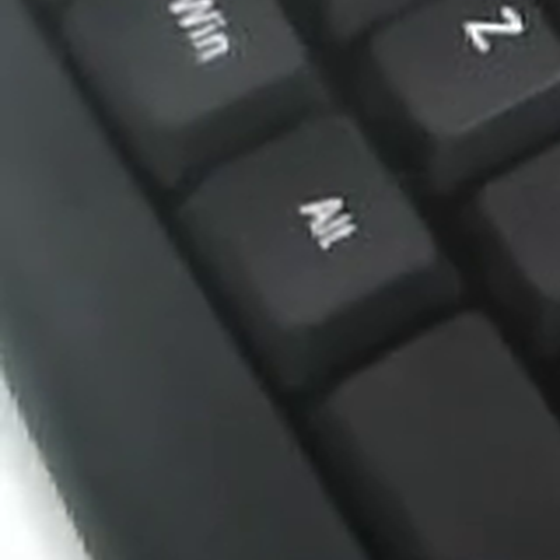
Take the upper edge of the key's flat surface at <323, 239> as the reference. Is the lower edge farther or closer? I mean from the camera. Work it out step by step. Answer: Normal (right, down, forward): [-0.36, -0.43, -0.83]
Result: closer
